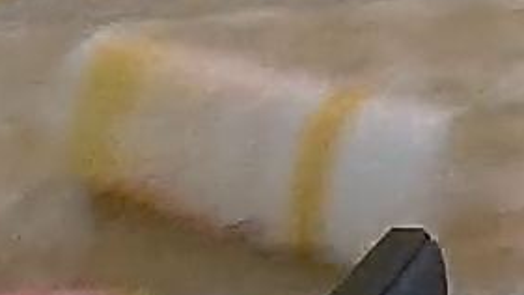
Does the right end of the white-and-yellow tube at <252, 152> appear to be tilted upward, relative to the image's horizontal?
No

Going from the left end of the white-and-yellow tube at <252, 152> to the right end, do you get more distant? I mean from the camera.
No

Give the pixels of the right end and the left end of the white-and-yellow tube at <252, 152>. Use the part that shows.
<448, 200> and <59, 99>

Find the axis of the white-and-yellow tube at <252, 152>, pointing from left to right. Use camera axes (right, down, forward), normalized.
(0.91, 0.22, -0.34)

